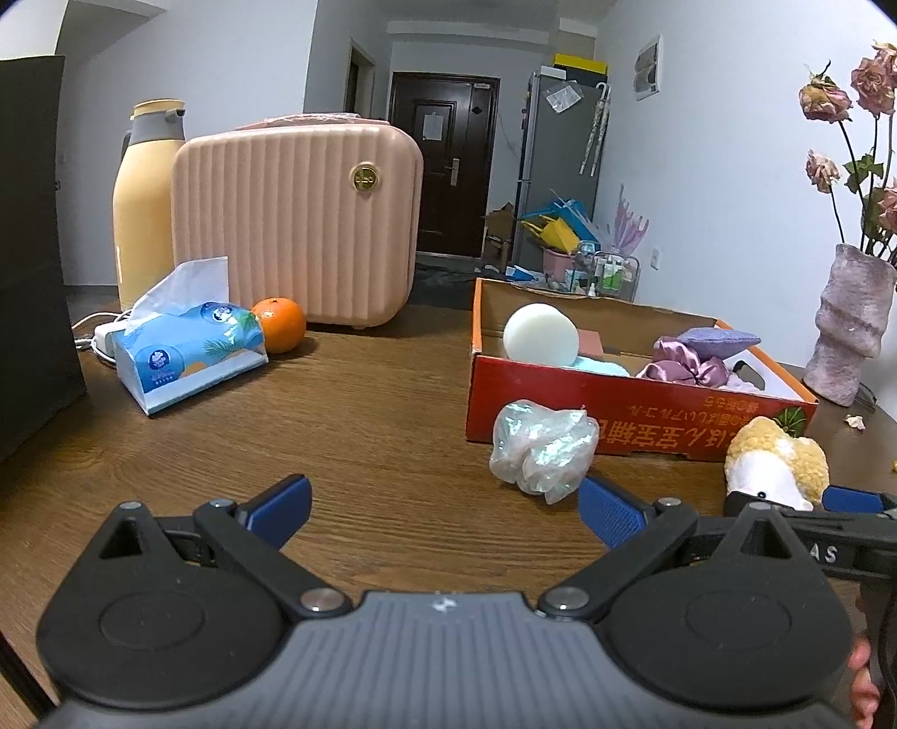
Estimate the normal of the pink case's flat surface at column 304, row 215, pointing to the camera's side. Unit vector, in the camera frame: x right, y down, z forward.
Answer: [-0.03, 0.43, -0.90]
